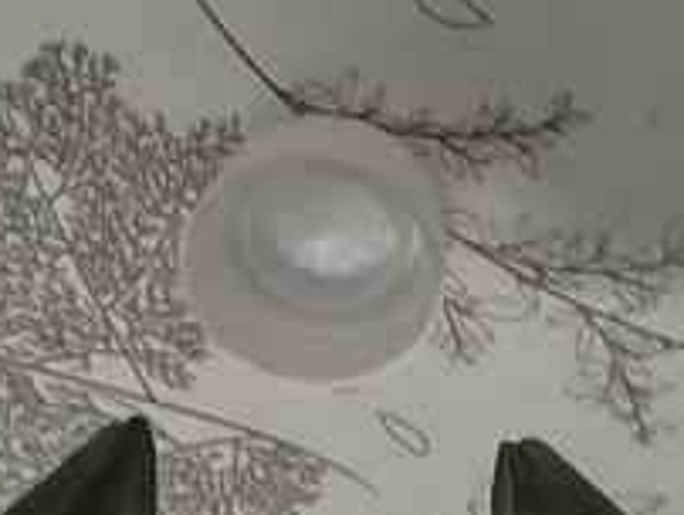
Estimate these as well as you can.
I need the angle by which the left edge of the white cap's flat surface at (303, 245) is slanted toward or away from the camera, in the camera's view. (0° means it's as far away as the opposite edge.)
5 deg away
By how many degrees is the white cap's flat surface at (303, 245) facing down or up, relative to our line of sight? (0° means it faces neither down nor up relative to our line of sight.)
19 deg down
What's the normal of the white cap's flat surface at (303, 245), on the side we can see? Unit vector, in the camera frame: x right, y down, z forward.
[-0.05, 0.33, -0.94]
